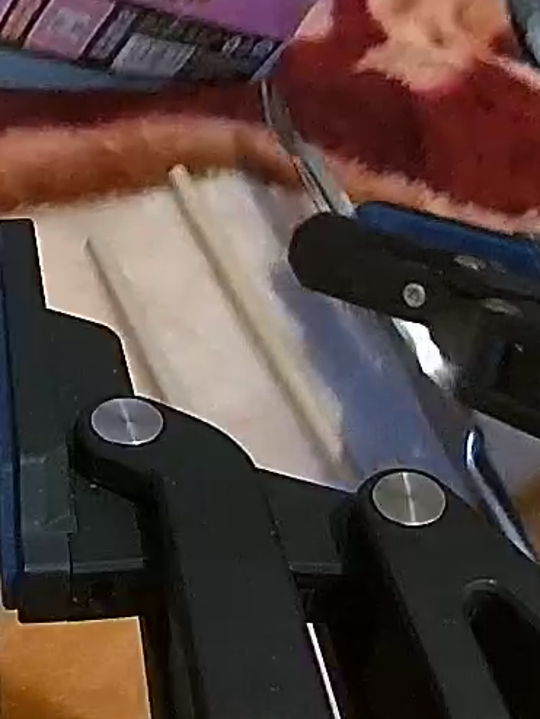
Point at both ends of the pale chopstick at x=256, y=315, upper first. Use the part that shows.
x=167, y=171 and x=342, y=459

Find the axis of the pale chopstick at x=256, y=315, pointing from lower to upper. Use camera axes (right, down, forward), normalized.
(-0.51, -0.84, 0.16)

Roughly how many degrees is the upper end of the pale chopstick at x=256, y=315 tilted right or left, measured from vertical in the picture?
31° left

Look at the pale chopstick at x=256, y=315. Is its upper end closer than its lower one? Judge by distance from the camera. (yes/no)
no

